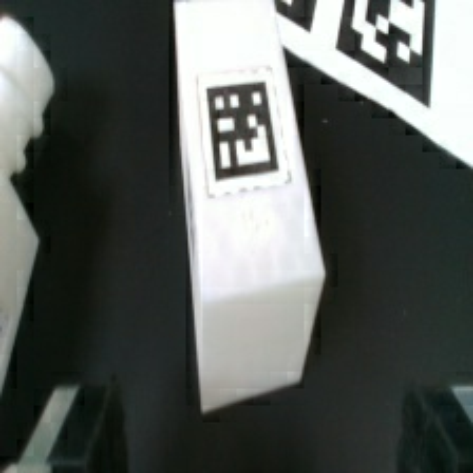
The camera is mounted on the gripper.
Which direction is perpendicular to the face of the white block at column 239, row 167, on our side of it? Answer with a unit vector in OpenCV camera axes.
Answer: x=0.10, y=-0.46, z=-0.88
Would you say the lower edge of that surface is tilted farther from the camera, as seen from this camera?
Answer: Nope.
